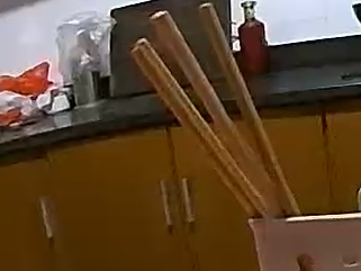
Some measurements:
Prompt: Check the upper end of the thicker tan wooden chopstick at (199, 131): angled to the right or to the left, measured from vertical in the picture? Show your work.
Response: Ends: upper (135, 42); lower (266, 219)
Result: To the left.

